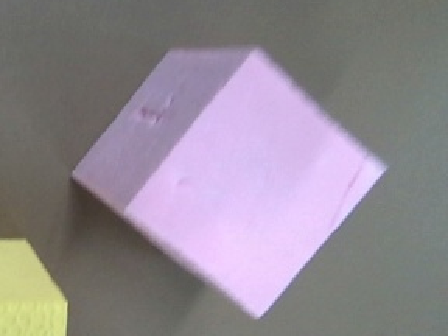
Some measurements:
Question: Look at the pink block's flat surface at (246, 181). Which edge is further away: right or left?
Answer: Right

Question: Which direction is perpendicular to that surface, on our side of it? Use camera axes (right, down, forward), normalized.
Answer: [0.45, 0.20, -0.87]

